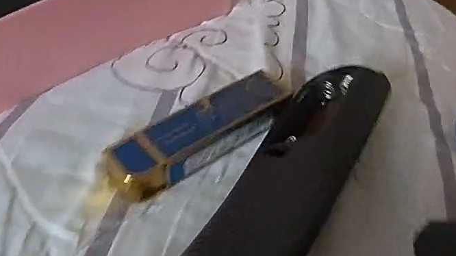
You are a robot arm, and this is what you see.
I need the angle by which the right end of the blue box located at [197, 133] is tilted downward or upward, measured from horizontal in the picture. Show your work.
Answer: Ends: right [287, 83]; left [108, 186]
Result: 30° upward
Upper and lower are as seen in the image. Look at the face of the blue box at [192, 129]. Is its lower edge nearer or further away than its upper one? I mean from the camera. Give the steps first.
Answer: Normal (right, down, forward): (0.11, -0.68, -0.72)
Result: nearer
